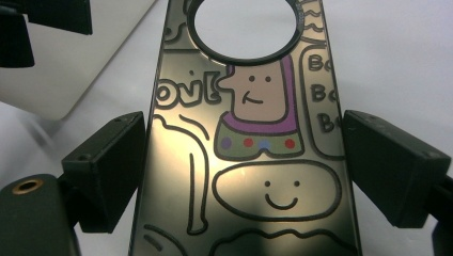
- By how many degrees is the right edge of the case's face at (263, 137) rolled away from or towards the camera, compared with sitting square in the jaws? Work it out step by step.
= Normal (right, down, forward): [-0.08, -0.32, -0.94]
Line between the fingertips: [1.00, 0.01, 0.01]
Result: 5 deg towards
